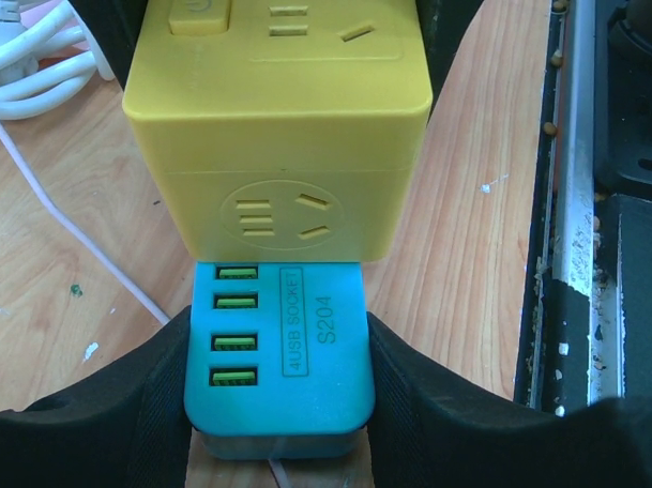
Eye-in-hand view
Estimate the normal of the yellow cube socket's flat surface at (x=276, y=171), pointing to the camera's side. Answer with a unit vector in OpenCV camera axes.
[0.05, 0.85, -0.52]

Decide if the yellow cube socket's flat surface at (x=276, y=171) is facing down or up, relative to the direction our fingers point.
Down

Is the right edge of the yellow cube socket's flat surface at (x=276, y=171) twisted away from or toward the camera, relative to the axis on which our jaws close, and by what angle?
Away from the camera by 2°

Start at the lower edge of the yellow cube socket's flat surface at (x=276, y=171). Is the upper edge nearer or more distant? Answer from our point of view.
Nearer

